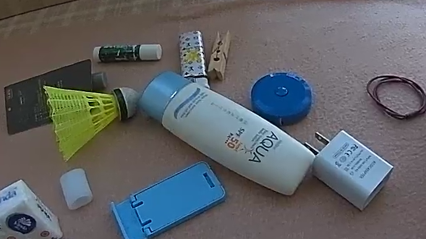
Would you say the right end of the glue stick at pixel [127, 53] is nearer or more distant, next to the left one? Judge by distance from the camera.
Nearer
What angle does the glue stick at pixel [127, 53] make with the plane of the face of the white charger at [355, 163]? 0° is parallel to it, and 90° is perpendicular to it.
1°
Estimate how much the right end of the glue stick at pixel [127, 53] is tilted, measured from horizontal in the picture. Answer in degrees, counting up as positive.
2
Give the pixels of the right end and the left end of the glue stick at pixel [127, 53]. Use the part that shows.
[162, 52] and [93, 55]
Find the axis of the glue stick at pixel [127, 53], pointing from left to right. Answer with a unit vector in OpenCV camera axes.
(0.99, 0.02, -0.15)
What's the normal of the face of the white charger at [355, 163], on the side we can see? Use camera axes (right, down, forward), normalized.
(-0.13, -0.64, -0.76)
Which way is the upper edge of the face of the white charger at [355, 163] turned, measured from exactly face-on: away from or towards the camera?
Away
